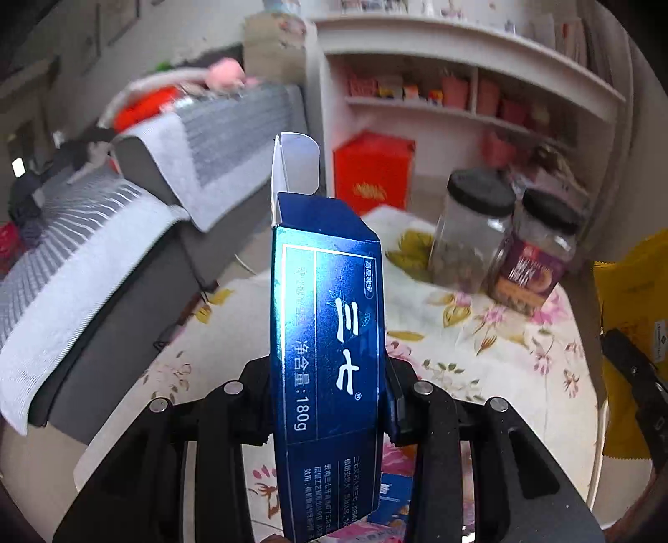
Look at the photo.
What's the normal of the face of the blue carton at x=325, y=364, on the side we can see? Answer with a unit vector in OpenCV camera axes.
x=0.48, y=-0.18, z=-0.86

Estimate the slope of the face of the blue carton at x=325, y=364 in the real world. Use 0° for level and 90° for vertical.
45 degrees.

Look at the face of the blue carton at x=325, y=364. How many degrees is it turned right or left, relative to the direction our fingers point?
Right by 29 degrees.

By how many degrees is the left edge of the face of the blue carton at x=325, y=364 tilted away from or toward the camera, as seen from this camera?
Toward by 27 degrees.

